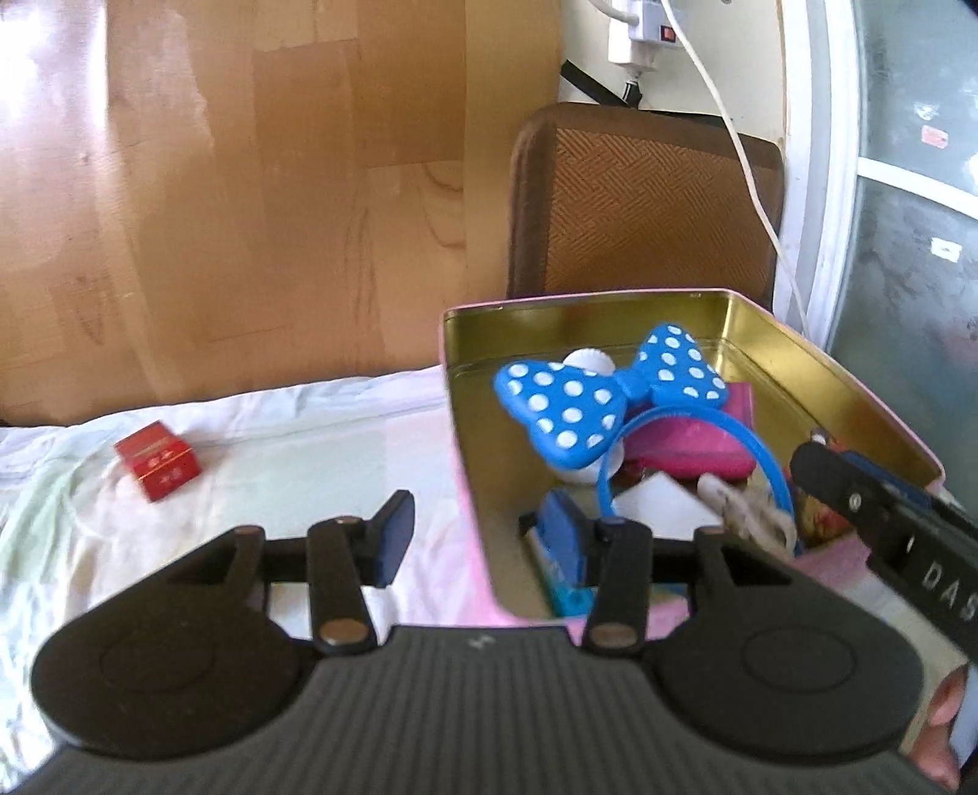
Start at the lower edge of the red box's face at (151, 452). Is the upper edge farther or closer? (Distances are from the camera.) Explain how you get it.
Normal (right, down, forward): x=-0.02, y=-0.88, z=-0.48
Result: farther
